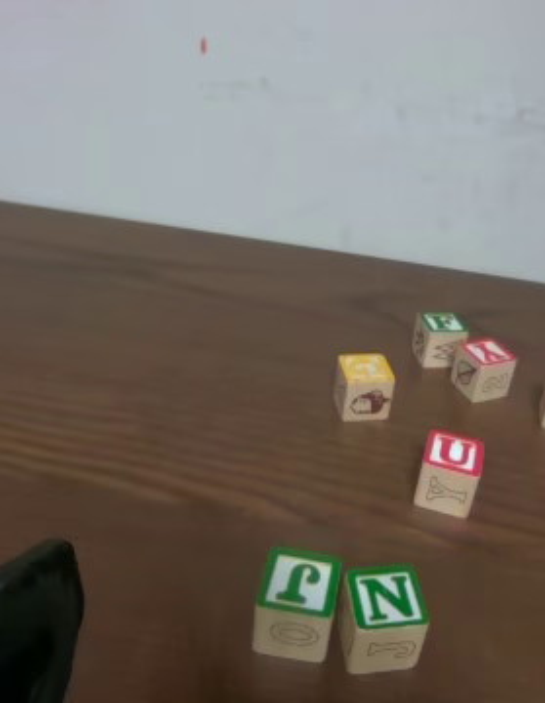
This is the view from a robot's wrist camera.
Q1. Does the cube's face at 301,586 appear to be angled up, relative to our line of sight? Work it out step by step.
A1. Normal (right, down, forward): [0.05, -0.84, -0.53]
Result: Yes.

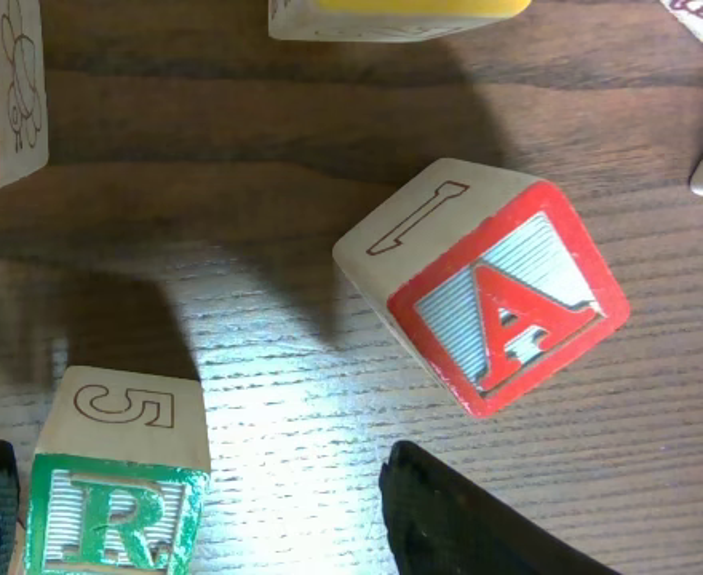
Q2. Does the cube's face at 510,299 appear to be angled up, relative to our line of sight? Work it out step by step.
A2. Normal (right, down, forward): [0.29, 0.34, -0.90]
Result: No.

